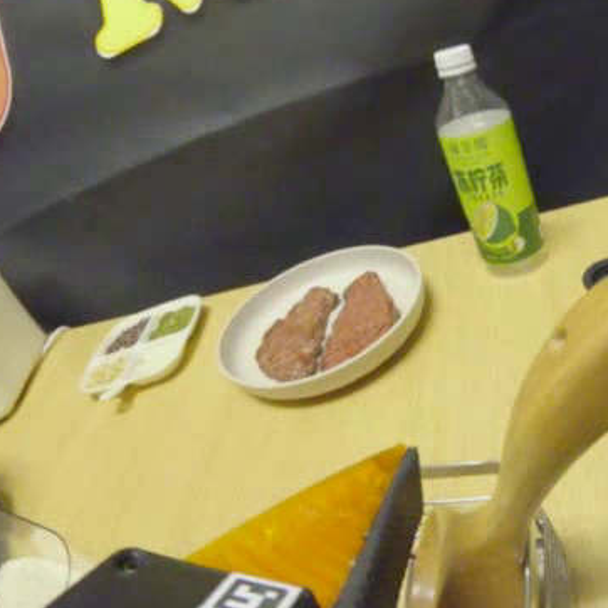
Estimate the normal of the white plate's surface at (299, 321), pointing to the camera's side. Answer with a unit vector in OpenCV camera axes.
[-0.47, -0.75, -0.47]
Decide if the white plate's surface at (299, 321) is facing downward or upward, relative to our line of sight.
upward
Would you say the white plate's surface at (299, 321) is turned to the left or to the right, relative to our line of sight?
to the left
